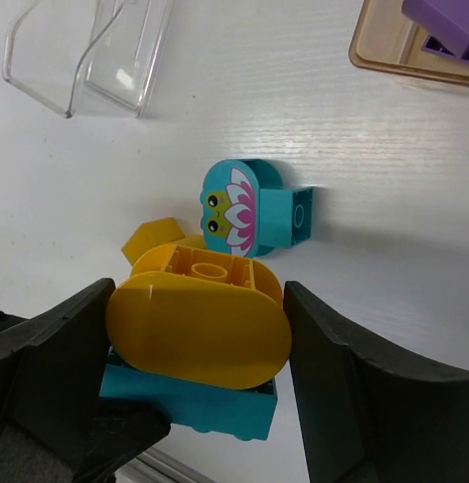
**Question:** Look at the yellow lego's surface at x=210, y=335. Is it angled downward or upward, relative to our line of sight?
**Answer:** downward

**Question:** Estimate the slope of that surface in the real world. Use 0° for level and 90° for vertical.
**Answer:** 33°

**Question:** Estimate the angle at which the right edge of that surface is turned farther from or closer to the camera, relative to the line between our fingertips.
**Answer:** 0°

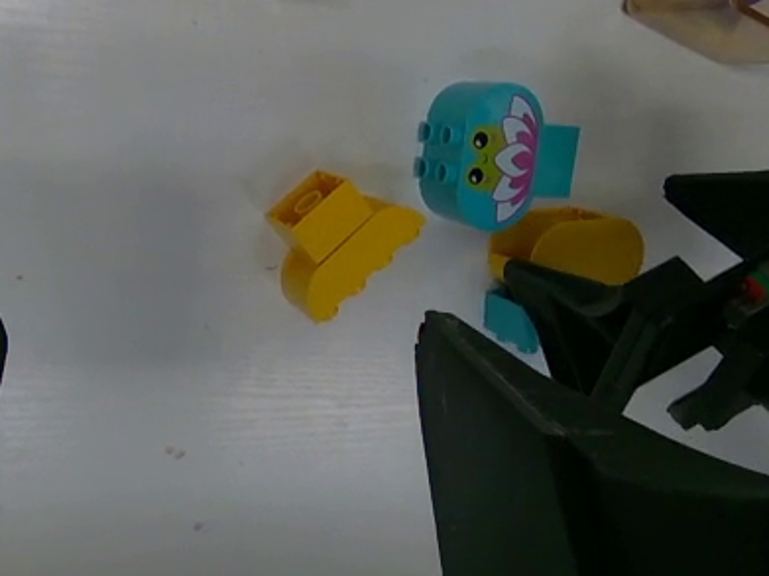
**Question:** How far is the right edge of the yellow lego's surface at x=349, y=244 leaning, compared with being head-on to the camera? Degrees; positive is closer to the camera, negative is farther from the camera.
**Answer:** -26

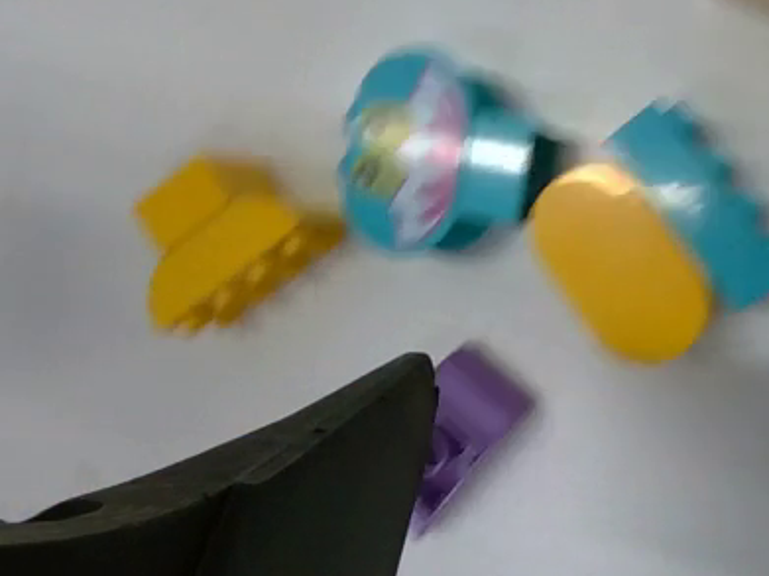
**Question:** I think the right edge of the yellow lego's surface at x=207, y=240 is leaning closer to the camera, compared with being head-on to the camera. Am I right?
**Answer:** yes

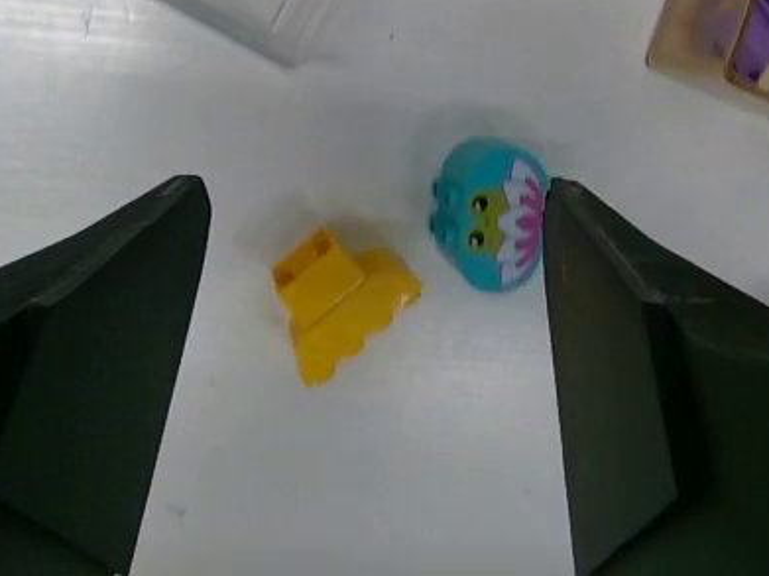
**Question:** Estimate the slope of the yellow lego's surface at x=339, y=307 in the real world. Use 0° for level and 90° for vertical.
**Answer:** 0°

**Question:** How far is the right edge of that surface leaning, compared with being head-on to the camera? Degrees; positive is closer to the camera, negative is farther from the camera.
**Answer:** -11

